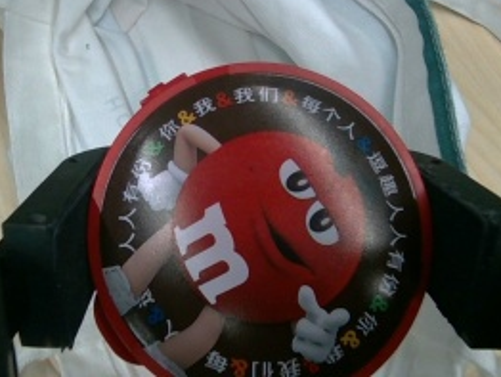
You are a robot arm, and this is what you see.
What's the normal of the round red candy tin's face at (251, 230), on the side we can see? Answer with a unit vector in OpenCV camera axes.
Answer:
[0.09, 0.01, -1.00]
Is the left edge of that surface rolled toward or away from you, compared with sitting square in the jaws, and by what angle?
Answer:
0°
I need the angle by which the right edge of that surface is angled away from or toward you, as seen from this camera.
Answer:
5° away from me
